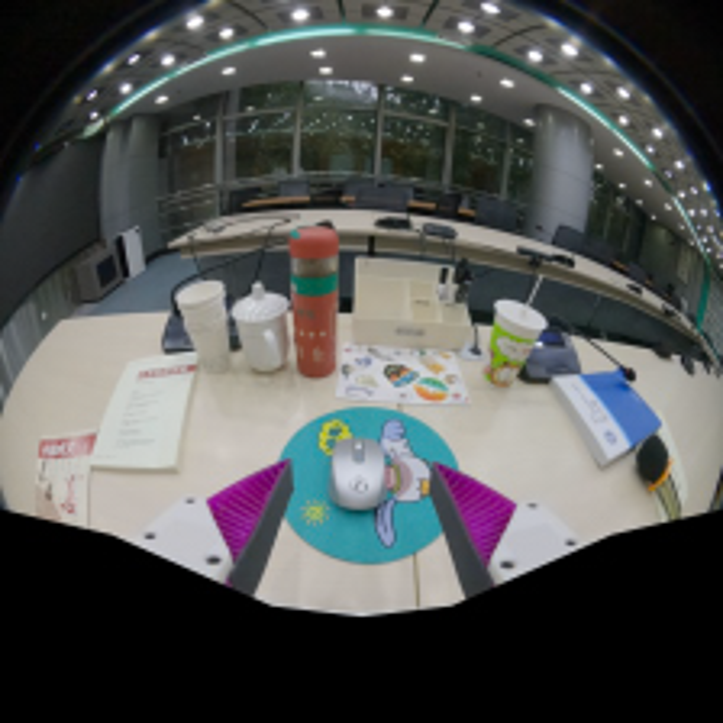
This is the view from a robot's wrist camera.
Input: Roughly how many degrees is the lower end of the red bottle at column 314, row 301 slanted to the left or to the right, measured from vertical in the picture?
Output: Right by 1 deg
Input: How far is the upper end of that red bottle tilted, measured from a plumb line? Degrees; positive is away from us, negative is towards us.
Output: 3
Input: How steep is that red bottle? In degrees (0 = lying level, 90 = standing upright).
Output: 87 deg
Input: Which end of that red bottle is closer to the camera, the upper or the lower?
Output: Upper
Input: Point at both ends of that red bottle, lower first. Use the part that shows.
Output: column 316, row 376 and column 314, row 227
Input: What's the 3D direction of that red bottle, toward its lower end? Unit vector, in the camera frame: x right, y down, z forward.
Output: [-0.06, 0.83, 0.56]
